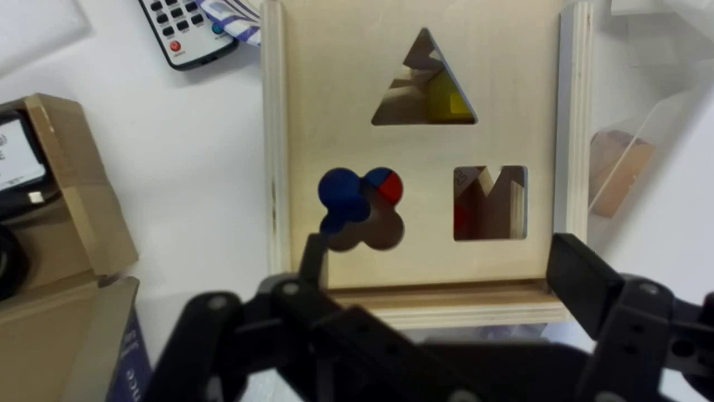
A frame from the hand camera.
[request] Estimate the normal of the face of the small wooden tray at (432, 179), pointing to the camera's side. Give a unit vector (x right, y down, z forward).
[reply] [0.07, 0.04, -1.00]
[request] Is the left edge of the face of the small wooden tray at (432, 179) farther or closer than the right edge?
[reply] Closer
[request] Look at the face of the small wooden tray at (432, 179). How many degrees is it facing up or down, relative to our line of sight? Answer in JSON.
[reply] {"direction": "none", "degrees": 0}
